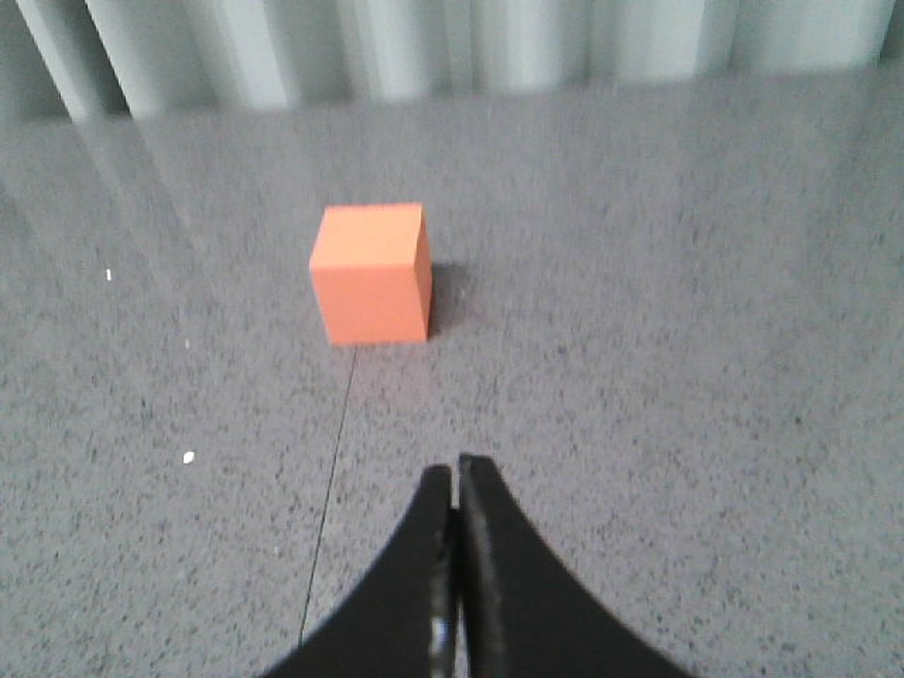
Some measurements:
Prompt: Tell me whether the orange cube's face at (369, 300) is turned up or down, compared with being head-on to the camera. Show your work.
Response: Normal (right, down, forward): (-0.01, 0.70, -0.71)
Result: Down.

